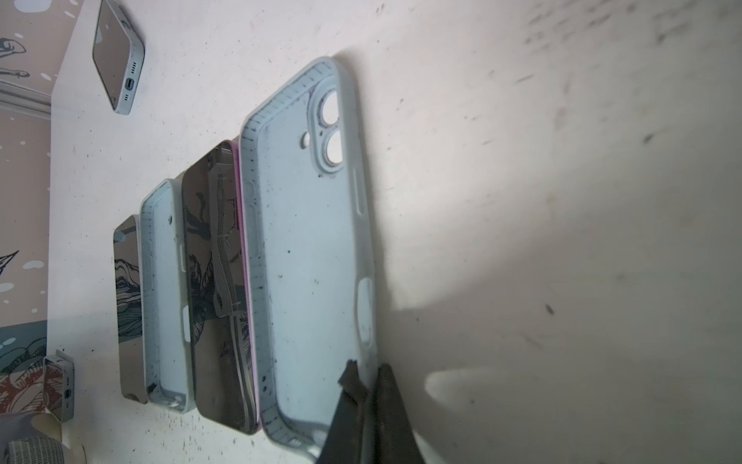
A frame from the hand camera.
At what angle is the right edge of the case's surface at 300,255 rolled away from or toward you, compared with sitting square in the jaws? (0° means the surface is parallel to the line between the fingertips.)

33 deg toward

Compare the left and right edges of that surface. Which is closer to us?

Right

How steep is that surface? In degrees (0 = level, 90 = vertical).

1 deg

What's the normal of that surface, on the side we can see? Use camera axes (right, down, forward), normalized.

(-0.53, -0.02, -0.85)

